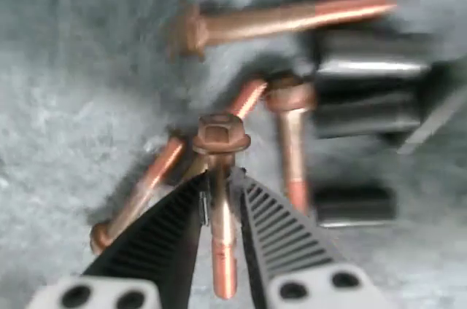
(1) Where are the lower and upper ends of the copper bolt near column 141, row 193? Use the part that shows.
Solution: column 94, row 252 and column 182, row 140
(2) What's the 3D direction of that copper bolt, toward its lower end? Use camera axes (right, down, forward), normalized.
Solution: x=-0.61, y=0.69, z=0.39
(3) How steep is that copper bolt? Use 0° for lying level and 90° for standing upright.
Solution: 4 deg.
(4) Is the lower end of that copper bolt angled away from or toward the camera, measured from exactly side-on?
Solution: Away.
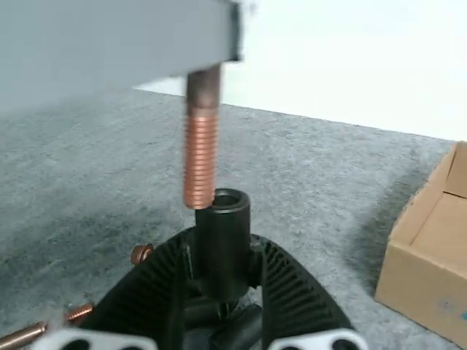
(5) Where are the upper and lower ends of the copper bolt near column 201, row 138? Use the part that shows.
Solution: column 205, row 63 and column 197, row 209
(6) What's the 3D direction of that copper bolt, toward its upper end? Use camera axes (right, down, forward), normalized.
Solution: x=0.09, y=-0.91, z=-0.40
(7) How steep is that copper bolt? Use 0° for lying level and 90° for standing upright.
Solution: 77 deg.
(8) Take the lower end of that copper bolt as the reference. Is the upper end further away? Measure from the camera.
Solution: Nope.
